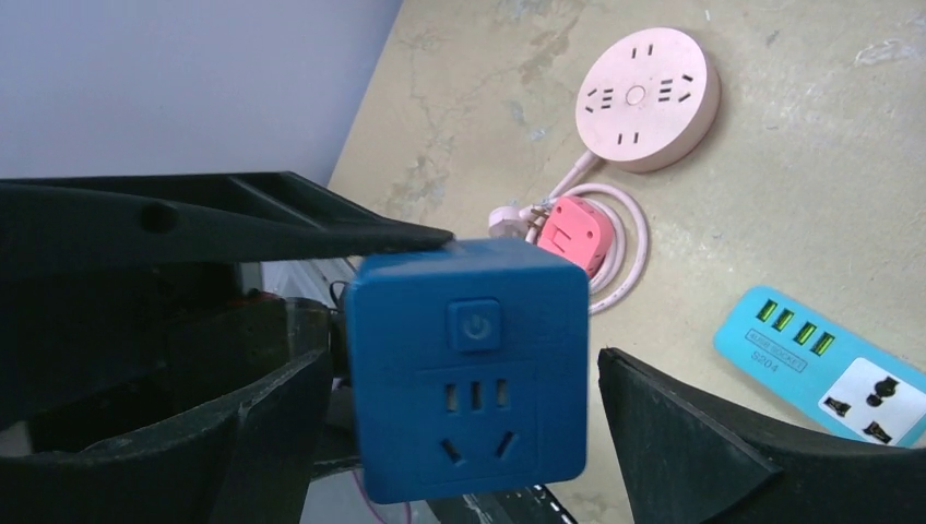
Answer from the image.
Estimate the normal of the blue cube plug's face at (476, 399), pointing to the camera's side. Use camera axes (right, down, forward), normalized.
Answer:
(0.11, 0.08, -0.99)
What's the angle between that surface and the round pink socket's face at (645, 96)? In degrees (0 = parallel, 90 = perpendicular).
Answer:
52 degrees
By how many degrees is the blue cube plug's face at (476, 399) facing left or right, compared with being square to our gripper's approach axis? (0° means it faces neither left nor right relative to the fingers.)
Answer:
9 degrees right
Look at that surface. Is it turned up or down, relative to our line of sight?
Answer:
Down
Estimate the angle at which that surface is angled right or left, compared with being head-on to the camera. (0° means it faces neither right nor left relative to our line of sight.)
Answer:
8 degrees right
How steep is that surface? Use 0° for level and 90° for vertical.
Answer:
52 degrees
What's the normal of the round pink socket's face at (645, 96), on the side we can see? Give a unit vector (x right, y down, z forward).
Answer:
(-0.69, -0.13, -0.71)
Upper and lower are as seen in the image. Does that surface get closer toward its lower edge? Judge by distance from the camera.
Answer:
Yes
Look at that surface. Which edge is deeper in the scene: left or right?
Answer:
The left edge
